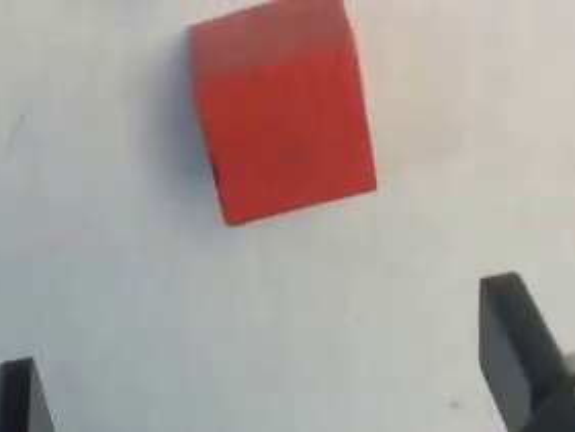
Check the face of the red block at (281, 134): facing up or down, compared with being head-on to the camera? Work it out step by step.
Normal (right, down, forward): x=0.08, y=0.44, z=-0.89
Result: down
